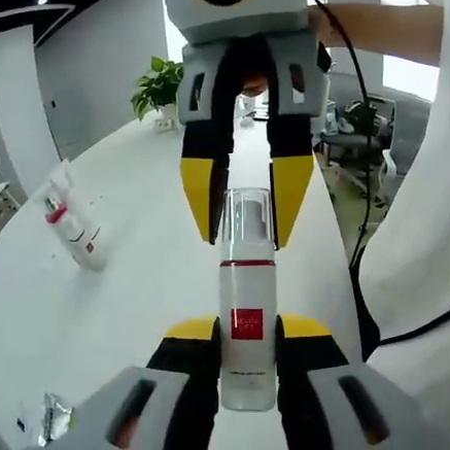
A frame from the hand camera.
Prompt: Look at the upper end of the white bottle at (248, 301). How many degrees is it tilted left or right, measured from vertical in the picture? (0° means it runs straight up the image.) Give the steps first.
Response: Ends: upper (248, 189); lower (247, 411)
Result: 0°

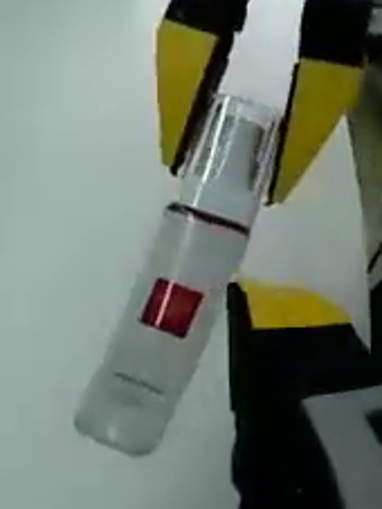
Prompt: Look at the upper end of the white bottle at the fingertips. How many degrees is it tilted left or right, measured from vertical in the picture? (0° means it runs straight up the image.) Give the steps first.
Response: Ends: upper (246, 100); lower (110, 446)
Result: 21° right

